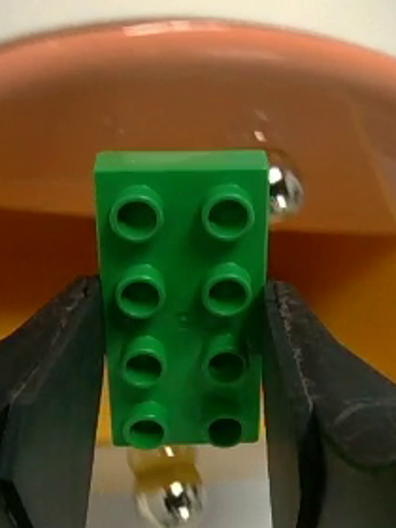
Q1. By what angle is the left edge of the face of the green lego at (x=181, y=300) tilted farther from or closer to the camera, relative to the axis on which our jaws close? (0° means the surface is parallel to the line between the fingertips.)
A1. 3 degrees closer

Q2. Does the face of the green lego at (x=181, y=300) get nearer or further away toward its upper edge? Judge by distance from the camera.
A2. nearer

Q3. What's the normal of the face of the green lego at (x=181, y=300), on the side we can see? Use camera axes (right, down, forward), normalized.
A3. (0.02, 0.44, -0.90)

